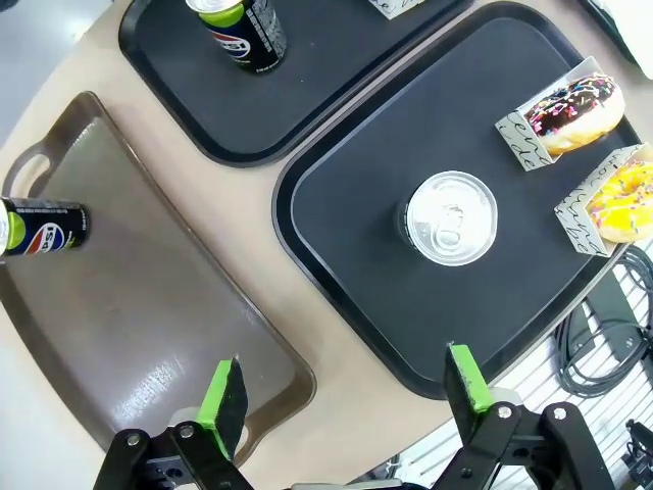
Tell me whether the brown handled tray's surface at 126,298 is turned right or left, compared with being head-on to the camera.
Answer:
left
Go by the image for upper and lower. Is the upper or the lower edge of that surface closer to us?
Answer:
upper
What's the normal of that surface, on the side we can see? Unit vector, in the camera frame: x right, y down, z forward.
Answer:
[-0.09, 0.08, -0.99]
